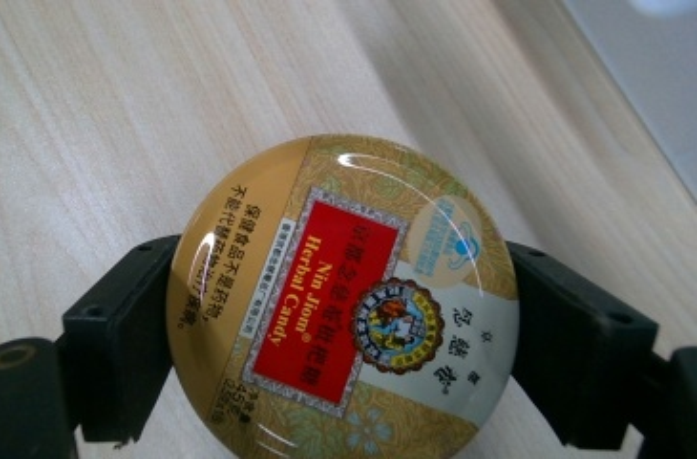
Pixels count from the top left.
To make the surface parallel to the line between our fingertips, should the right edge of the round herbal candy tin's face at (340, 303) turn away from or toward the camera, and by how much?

turn it away from the camera by 1 degree

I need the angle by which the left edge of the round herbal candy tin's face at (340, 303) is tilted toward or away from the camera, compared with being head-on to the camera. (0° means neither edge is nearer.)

toward by 6 degrees

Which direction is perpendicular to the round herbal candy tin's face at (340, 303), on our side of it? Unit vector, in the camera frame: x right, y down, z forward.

[0.12, -0.13, -0.98]

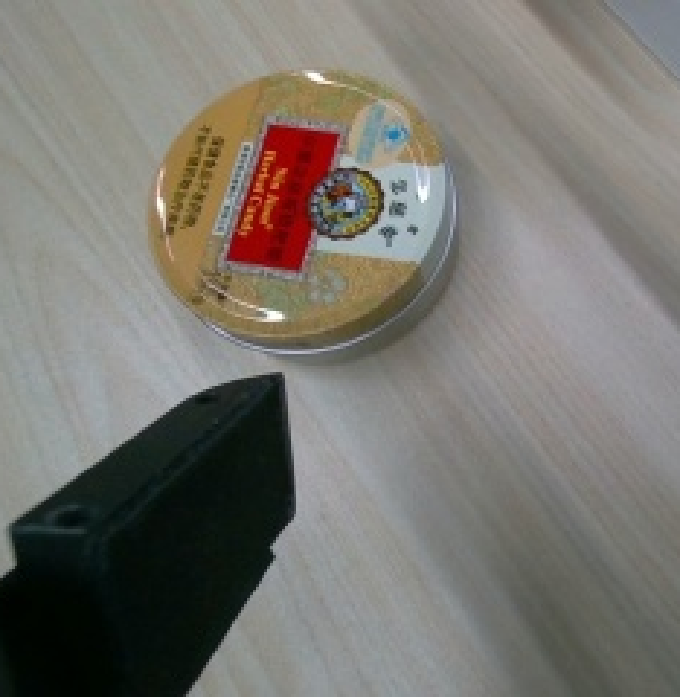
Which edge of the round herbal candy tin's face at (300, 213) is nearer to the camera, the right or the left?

right

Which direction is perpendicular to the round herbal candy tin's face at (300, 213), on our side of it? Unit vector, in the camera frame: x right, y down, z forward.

[-0.30, -0.27, -0.91]

